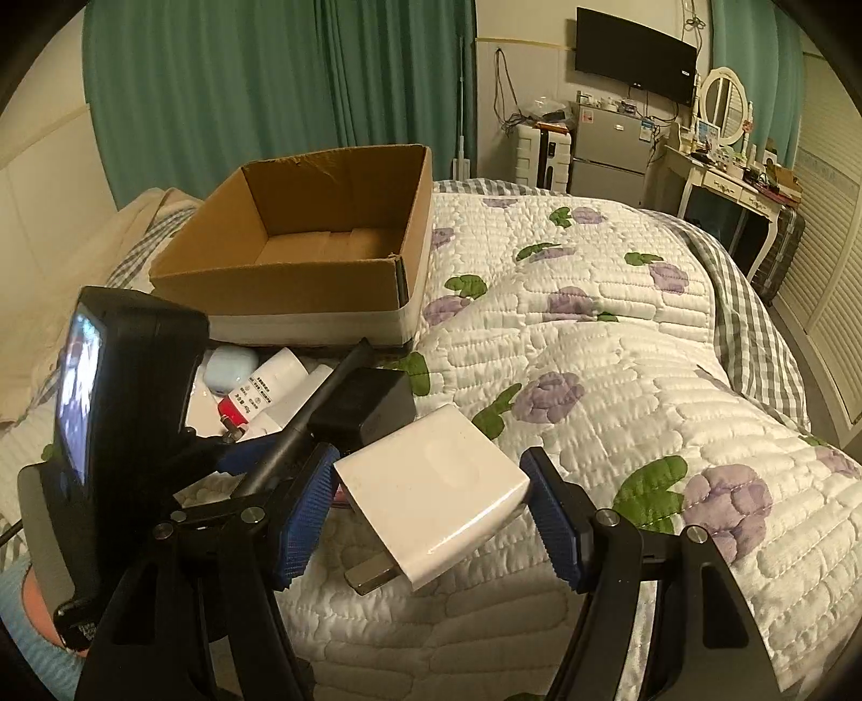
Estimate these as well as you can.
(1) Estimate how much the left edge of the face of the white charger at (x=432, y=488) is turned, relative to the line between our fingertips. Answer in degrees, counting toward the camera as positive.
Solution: 1
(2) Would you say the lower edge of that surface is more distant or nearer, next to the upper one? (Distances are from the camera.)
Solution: nearer
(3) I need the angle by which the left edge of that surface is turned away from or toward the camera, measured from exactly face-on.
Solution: toward by 1°
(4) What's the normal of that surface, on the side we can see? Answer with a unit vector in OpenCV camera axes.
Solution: (0.02, -0.78, -0.62)
